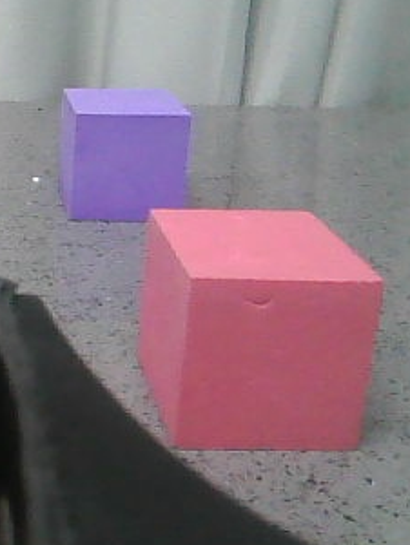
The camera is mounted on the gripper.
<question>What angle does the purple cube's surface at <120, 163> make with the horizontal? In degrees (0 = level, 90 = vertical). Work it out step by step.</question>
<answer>Normal (right, down, forward): (0.26, 0.45, -0.85)
Up: (0.11, -0.91, -0.41)
Result: 88°</answer>
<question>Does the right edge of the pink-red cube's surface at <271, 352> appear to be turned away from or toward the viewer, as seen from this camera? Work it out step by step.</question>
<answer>Normal (right, down, forward): (0.21, 0.43, -0.88)
Result: away from the viewer</answer>
